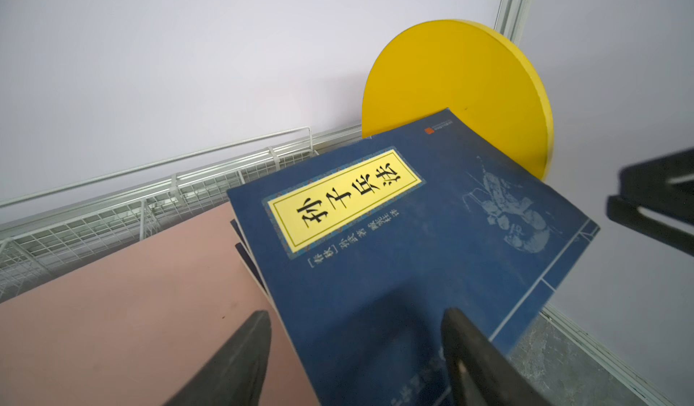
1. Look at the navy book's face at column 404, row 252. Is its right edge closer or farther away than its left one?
farther away
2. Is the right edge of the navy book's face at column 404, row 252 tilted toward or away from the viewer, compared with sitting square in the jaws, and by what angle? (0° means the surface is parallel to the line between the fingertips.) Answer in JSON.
{"direction": "away", "degrees": 6}
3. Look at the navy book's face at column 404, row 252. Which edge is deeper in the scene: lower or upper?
the upper edge
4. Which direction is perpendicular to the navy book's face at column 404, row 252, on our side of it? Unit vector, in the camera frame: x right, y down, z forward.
(0.10, -0.59, -0.80)
